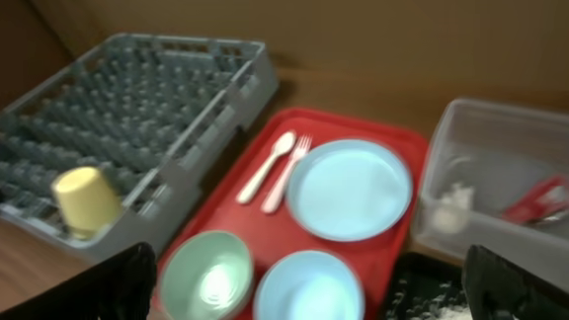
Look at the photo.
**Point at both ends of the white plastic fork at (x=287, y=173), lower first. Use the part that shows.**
(x=265, y=213) and (x=308, y=134)

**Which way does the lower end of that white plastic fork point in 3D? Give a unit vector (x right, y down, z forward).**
[-0.42, 0.74, -0.52]

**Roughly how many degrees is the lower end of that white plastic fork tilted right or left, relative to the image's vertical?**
Left by 29°

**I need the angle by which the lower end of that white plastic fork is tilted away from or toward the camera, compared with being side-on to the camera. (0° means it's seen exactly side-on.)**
Toward by 30°

